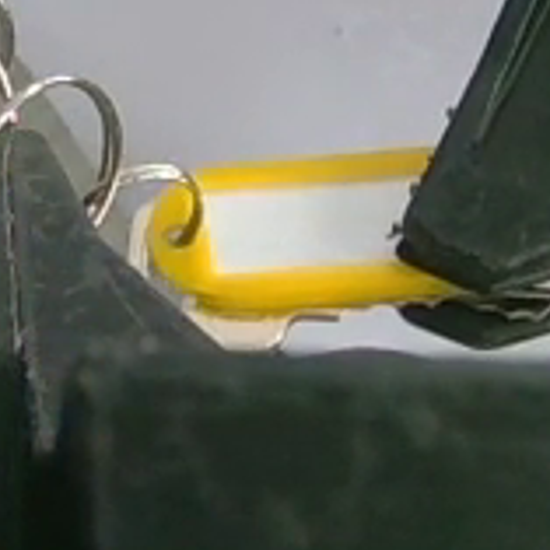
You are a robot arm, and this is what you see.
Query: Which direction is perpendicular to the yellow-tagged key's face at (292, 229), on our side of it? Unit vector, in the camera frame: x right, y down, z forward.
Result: [-0.07, -0.56, -0.83]
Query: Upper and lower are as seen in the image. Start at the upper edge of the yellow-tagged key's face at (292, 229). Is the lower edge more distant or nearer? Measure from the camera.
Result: nearer
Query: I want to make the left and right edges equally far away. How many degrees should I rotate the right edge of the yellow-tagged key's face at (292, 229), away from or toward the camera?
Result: turn it 4 degrees away from the camera
